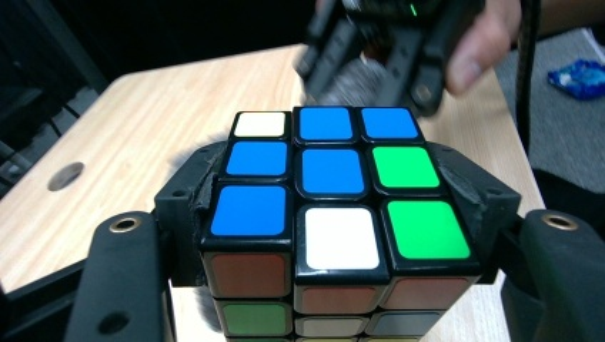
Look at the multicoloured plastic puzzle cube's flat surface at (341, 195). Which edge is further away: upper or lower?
the upper edge
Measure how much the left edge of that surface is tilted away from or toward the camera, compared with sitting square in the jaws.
0 degrees
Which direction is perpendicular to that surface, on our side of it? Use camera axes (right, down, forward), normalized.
[0.00, -0.67, -0.74]
